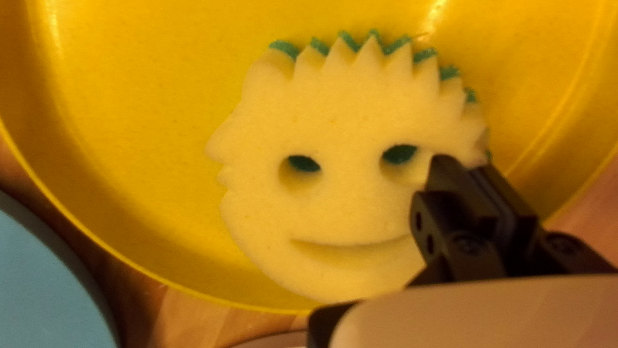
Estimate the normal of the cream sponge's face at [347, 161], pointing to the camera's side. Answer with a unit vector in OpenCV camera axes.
x=-0.06, y=0.37, z=-0.93
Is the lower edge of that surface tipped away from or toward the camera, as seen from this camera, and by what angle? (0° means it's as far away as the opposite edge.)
Away by 20°.
